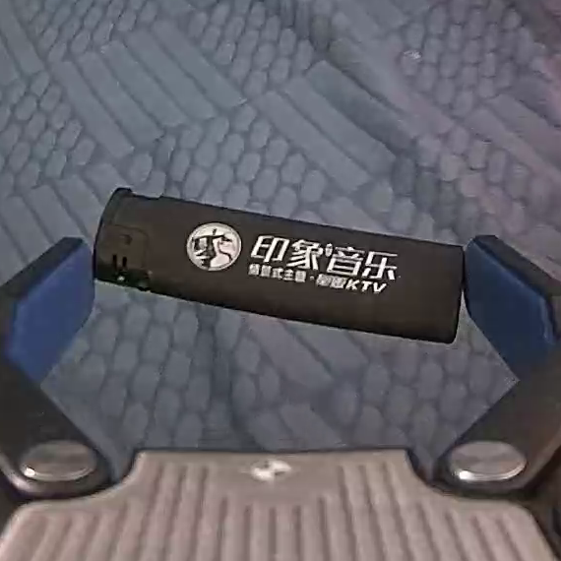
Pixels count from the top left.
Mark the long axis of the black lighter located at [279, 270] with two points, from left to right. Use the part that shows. [96, 230] and [463, 302]
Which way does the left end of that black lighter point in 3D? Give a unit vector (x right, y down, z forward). x=-0.97, y=-0.20, z=0.15
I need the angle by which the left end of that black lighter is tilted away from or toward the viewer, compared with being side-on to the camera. 10 deg away
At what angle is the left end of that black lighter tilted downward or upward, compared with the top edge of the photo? 11 deg up
